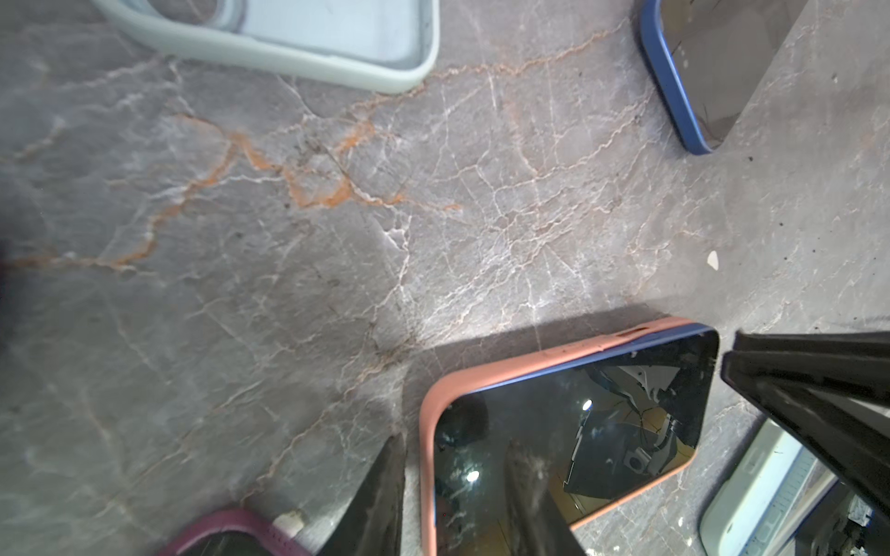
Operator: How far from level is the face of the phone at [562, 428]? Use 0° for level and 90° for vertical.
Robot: 4°
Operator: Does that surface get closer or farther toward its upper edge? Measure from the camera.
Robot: closer
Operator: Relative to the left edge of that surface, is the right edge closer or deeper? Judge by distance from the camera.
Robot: deeper
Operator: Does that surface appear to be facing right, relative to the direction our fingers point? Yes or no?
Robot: yes
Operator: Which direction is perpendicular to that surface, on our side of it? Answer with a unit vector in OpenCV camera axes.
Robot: [0.37, 0.19, -0.91]
